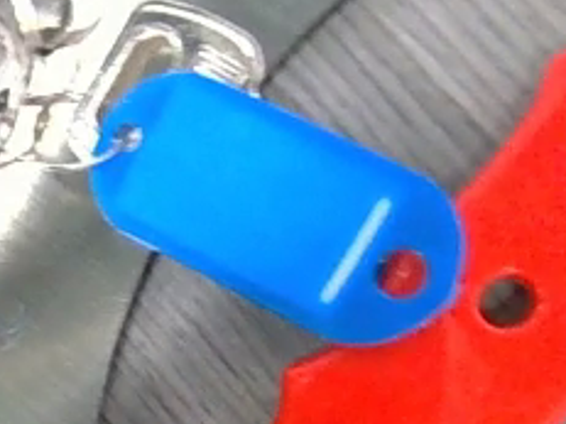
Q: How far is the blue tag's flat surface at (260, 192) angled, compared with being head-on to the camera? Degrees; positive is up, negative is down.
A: 12
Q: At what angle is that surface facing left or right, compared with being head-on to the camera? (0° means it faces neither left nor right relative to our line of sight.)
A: left by 7°
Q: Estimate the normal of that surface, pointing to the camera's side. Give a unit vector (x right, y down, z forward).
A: x=-0.09, y=-0.18, z=-0.98
